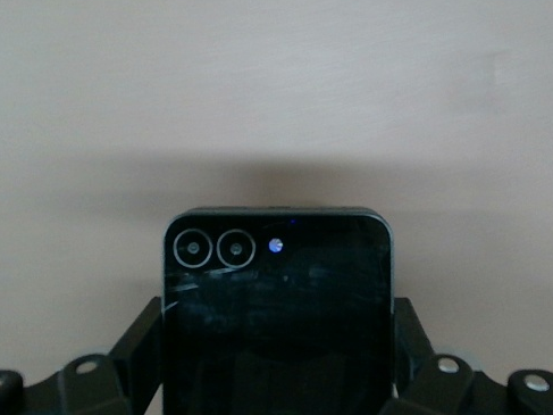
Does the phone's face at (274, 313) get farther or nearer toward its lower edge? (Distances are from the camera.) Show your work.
Normal (right, down, forward): x=-0.05, y=0.11, z=-0.99
Result: Farther.
